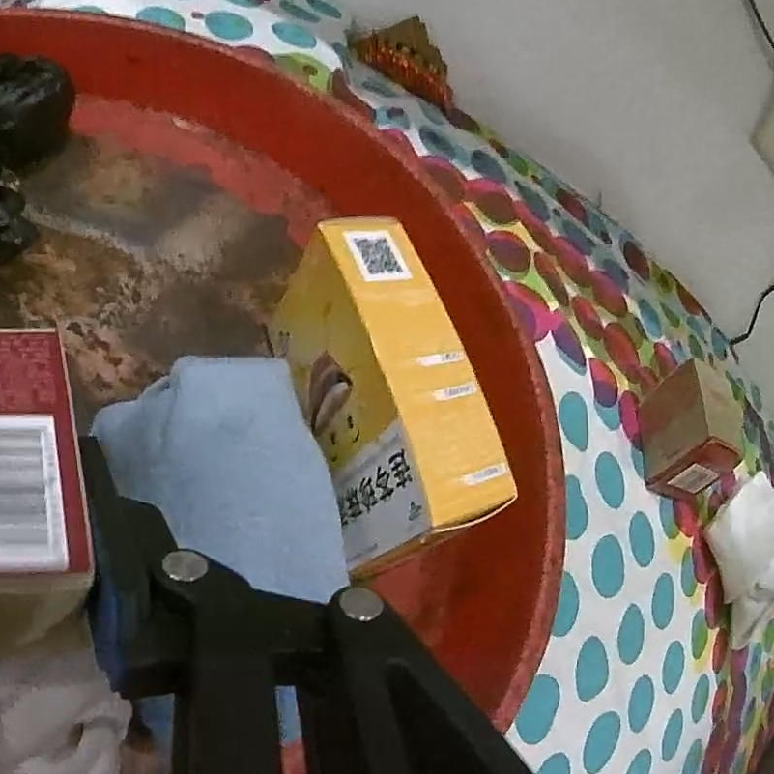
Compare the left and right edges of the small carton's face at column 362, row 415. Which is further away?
The left edge
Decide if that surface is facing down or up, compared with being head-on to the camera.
Down
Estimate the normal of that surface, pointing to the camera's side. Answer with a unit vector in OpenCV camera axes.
(-0.78, 0.10, -0.62)
